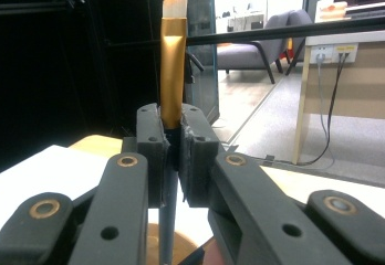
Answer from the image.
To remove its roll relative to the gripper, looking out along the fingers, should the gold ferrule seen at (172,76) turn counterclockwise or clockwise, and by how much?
turn it counterclockwise by 1°
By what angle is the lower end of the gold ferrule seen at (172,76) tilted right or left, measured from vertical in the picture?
left by 2°
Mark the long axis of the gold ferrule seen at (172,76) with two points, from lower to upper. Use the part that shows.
(171,128) and (174,18)
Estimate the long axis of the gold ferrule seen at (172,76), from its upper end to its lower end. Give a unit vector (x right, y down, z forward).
(-0.06, 0.97, 0.22)
